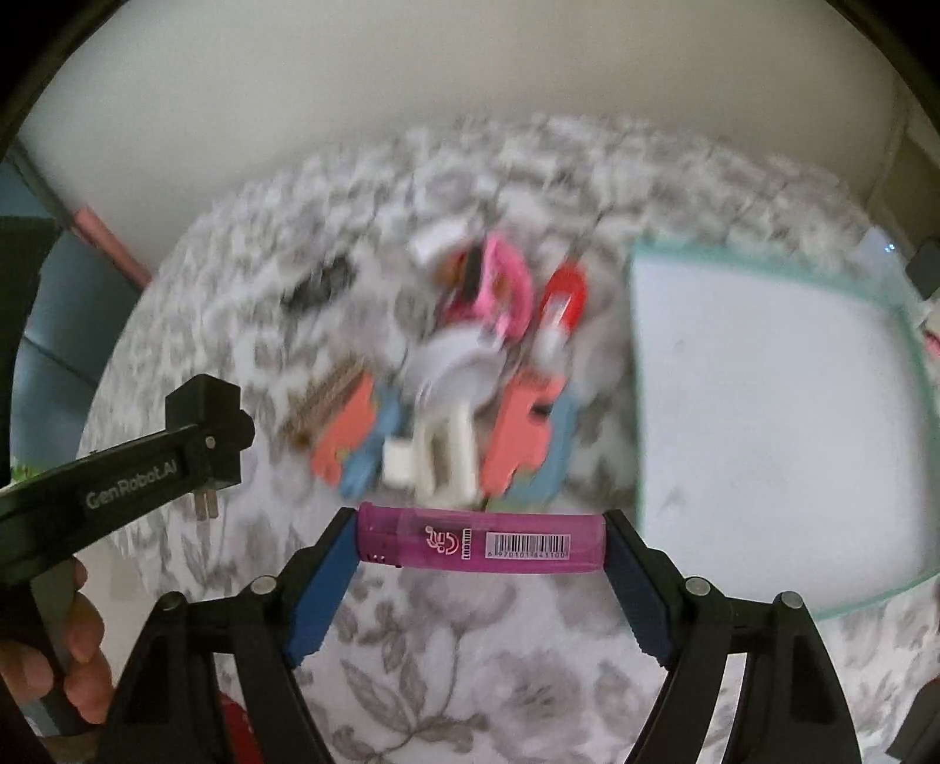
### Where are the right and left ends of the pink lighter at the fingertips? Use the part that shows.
(605, 543) and (355, 533)

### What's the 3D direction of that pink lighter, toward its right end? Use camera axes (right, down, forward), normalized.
(0.99, -0.01, -0.13)

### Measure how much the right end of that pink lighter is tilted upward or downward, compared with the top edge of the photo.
Down by 2 degrees

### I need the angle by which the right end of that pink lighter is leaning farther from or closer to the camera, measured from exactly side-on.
Closer by 6 degrees

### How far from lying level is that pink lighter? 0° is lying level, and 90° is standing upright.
6 degrees

